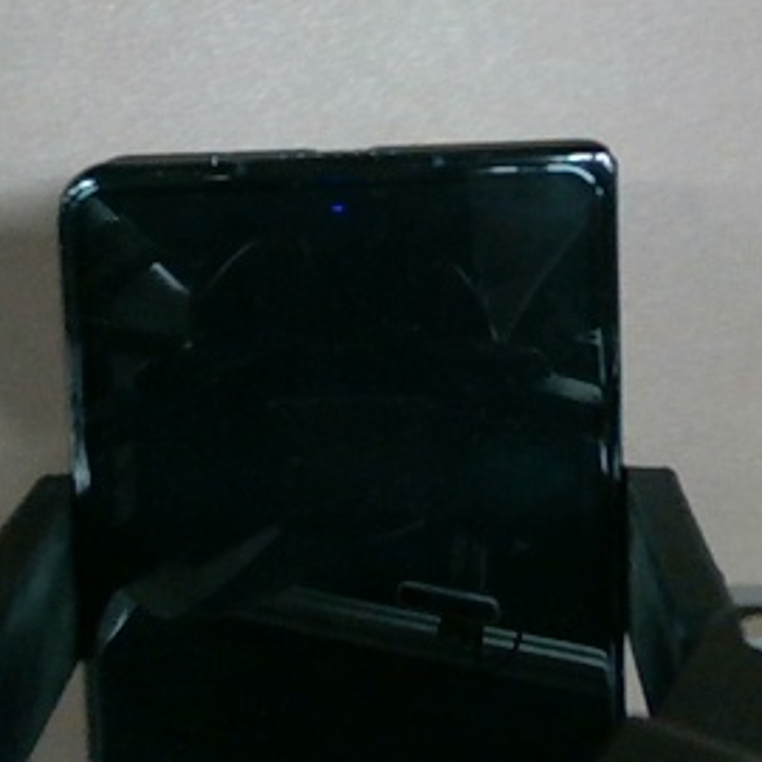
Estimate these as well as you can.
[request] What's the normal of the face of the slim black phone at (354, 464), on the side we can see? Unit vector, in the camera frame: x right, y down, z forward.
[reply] (0.00, 0.27, -0.96)
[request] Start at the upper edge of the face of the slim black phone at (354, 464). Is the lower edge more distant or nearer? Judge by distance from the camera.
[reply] more distant
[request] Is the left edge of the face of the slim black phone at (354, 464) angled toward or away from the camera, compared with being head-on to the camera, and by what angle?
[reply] away from the camera by 1°
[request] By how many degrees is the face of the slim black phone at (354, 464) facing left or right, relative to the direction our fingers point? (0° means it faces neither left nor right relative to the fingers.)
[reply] right by 3°
